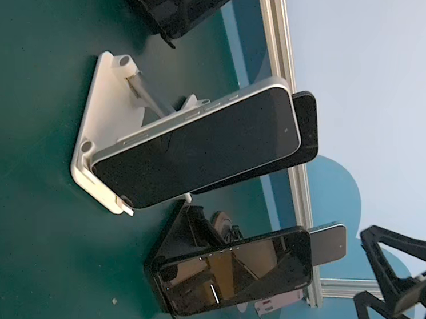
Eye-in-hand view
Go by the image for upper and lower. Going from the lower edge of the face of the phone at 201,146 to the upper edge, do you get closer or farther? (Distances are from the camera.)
Closer.

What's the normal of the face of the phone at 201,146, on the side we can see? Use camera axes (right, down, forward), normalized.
[0.14, 0.74, -0.66]

